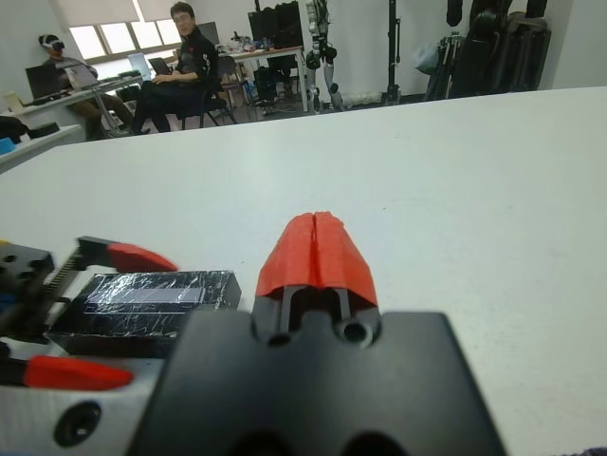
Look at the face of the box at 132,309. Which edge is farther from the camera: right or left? the left edge
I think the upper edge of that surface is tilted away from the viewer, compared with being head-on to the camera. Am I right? yes
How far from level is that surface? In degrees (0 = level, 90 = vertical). 7°
